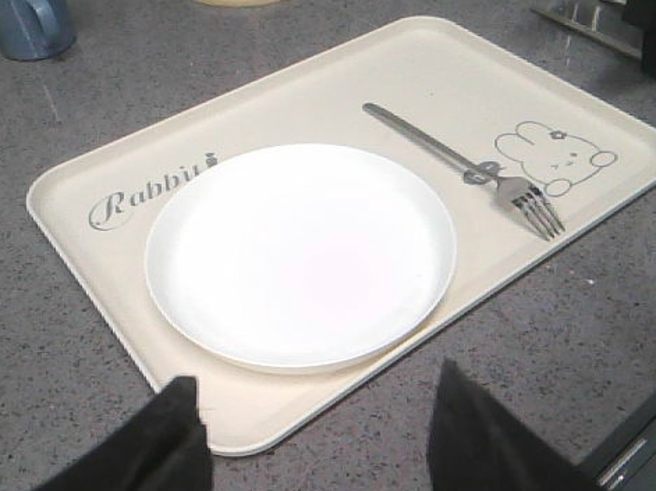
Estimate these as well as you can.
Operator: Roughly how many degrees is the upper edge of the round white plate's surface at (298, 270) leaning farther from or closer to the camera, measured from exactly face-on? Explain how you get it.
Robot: Normal (right, down, forward): [-0.05, -0.69, -0.72]
Result: Farther from the camera by 42 degrees
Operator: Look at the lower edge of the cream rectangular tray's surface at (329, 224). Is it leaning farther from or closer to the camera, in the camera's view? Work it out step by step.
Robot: Normal (right, down, forward): [-0.04, -0.71, -0.71]
Result: Closer to the camera
